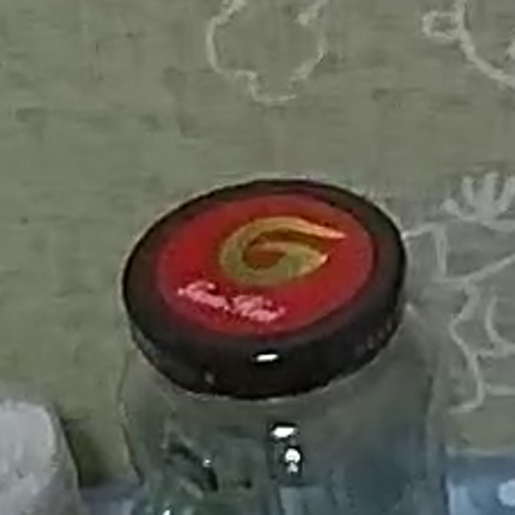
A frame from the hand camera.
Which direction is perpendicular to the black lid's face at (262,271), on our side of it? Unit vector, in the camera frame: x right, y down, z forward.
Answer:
(-0.12, -0.76, -0.64)
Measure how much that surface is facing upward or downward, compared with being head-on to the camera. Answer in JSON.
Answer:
{"direction": "up", "degrees": 49}
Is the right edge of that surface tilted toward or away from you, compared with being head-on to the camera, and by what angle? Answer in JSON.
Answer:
{"direction": "toward", "degrees": 10}
